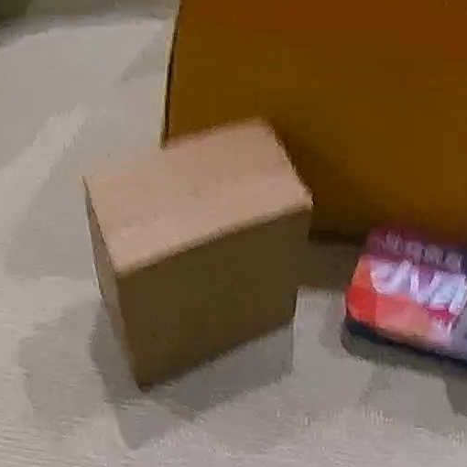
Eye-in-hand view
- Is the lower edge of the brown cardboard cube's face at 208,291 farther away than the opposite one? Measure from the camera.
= Yes.
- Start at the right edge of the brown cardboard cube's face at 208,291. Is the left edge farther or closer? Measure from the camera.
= Closer.
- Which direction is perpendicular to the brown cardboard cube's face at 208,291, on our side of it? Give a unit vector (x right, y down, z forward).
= [0.39, 0.67, -0.63]
